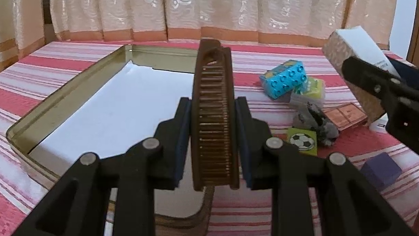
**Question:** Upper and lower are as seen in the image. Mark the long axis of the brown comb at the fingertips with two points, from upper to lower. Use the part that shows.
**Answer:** x=212, y=39 and x=216, y=190

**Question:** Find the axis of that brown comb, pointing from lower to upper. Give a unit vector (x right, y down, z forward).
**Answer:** (-0.01, -0.92, 0.38)

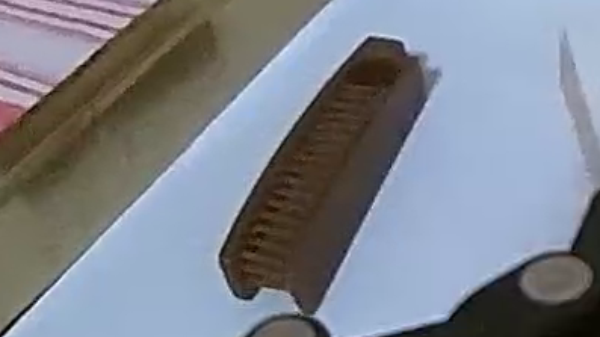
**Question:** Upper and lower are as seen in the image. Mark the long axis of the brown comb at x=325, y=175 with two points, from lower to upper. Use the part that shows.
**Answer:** x=252, y=306 and x=404, y=46

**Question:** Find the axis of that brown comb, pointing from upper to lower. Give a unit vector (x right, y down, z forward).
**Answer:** (-0.44, 0.66, -0.61)

